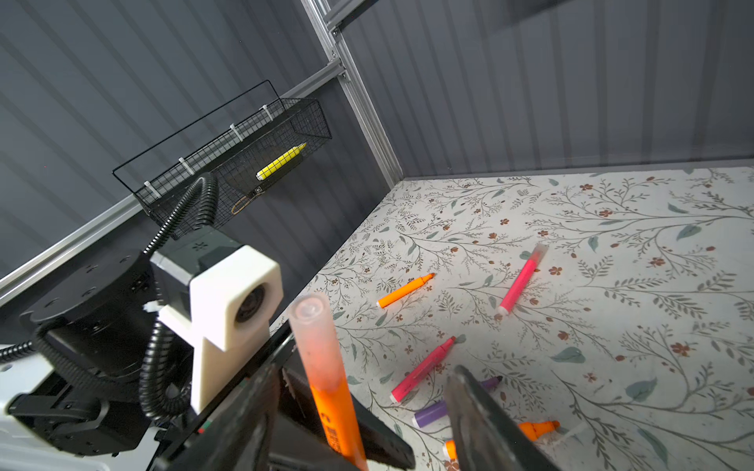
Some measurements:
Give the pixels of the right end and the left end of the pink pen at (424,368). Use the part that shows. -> (455,337) and (392,400)
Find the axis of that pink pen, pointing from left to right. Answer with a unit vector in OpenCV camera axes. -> x=0.77, y=-0.60, z=0.21
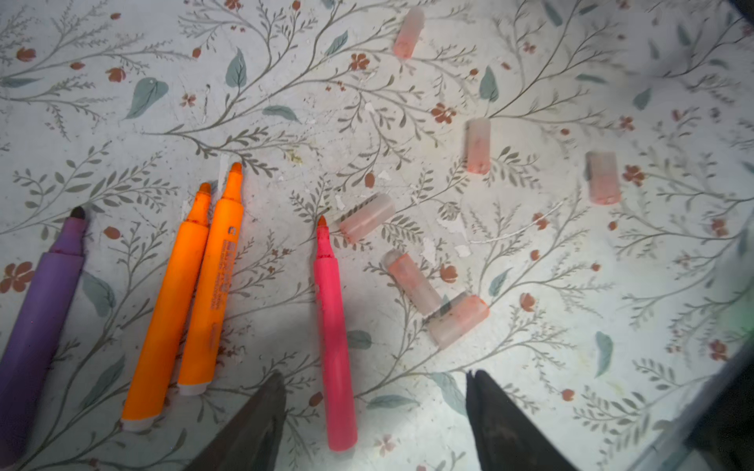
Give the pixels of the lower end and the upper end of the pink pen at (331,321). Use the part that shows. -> (345,450) and (320,216)
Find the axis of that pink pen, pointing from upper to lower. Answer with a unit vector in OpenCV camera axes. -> x=0.16, y=0.96, z=-0.22
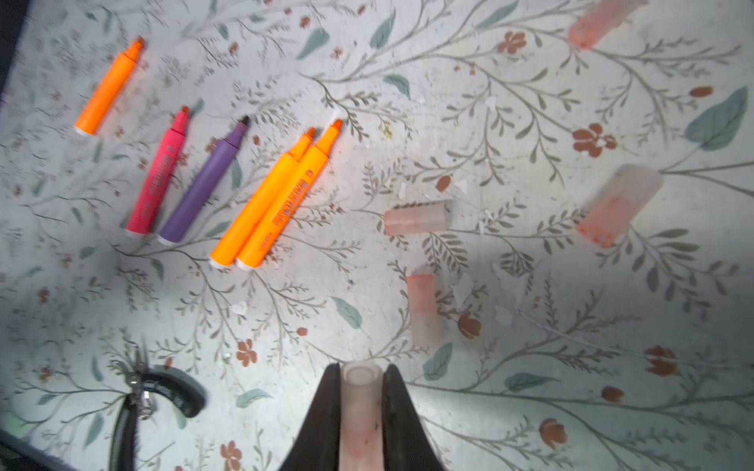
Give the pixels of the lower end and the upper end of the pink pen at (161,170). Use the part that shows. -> (134,236) and (187,106)
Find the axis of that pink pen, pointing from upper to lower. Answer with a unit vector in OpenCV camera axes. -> x=-0.34, y=0.94, z=-0.08
